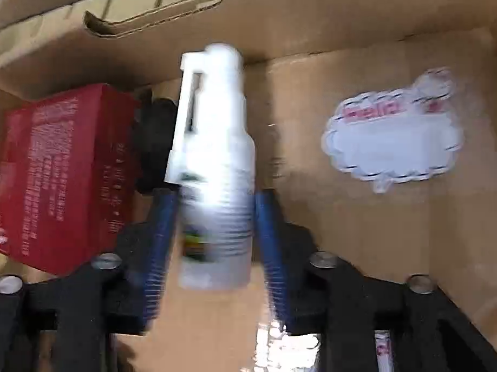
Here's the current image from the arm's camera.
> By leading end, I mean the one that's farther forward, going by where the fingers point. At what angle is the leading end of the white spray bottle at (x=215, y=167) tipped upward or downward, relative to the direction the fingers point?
Upward by 57 deg
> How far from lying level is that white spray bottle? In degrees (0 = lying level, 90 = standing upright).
4 deg
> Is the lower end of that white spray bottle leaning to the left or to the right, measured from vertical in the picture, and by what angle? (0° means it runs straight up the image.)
To the right by 2 deg
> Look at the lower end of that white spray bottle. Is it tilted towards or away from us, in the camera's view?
Towards us
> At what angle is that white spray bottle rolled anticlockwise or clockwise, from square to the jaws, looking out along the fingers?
Anticlockwise by 2 deg
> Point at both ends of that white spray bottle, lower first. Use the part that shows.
(x=219, y=290) and (x=211, y=44)
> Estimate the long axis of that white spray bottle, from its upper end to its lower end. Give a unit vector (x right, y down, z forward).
[0.05, 0.99, -0.09]
